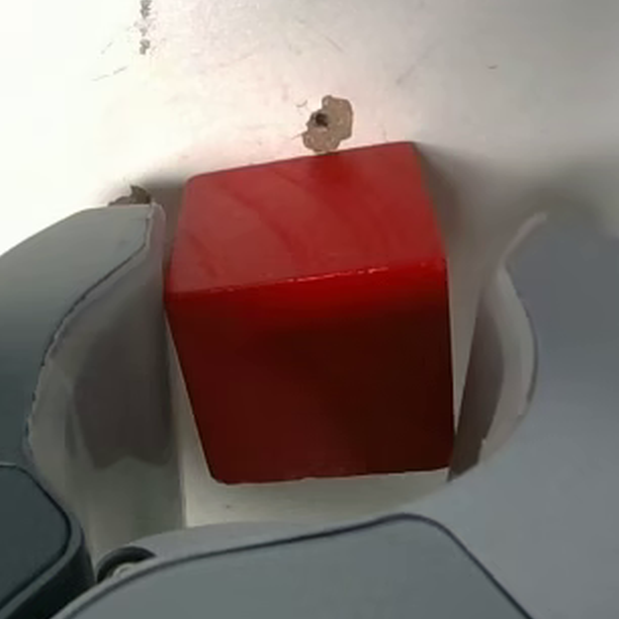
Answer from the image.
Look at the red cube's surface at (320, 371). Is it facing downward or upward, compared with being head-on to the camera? down
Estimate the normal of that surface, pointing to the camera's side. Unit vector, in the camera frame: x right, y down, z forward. x=0.03, y=0.52, z=-0.86
